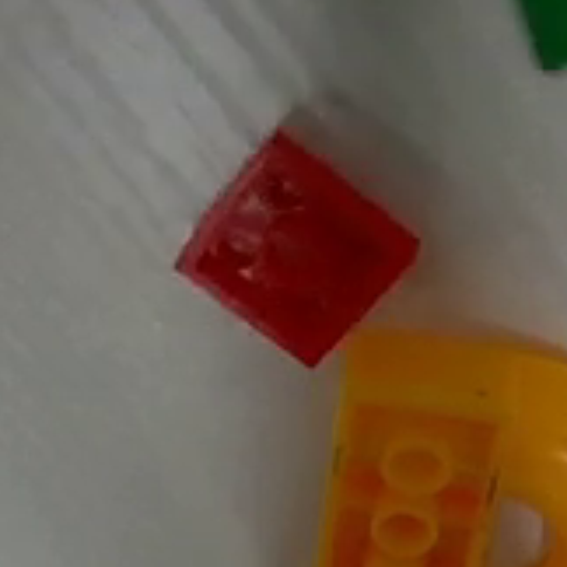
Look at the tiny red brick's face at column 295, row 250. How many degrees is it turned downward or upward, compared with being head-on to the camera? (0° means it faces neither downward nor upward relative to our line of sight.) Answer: Down by 23 degrees
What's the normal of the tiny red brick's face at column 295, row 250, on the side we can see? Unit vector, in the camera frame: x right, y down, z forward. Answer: [-0.18, 0.40, -0.90]
